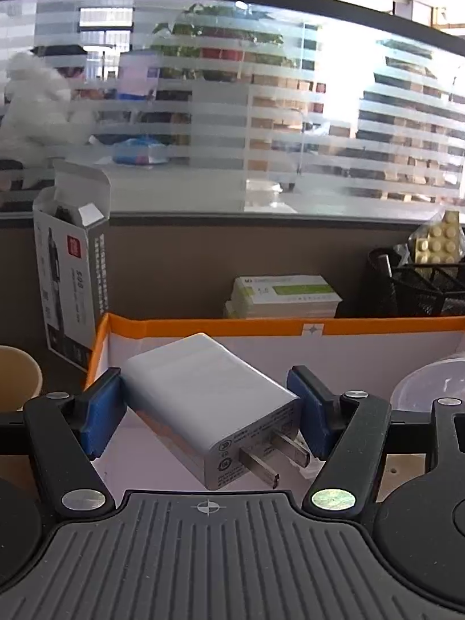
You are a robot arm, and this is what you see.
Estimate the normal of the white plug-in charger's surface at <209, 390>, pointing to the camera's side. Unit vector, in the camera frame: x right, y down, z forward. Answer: (-0.03, -0.84, -0.54)
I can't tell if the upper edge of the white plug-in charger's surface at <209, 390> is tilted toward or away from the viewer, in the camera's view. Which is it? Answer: Away.
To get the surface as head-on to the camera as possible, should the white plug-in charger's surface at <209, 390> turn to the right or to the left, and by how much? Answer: Turn it 5 deg right.
